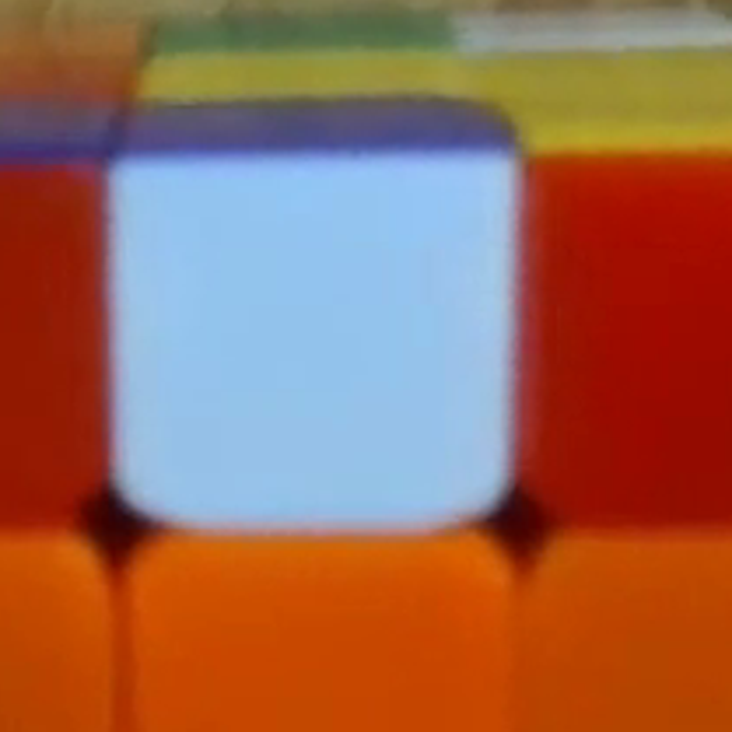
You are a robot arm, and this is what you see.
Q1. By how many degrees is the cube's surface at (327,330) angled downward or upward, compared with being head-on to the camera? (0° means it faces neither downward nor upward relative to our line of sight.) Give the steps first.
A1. Normal (right, down, forward): (0.12, 0.26, -0.96)
Result: Downward by 14°.

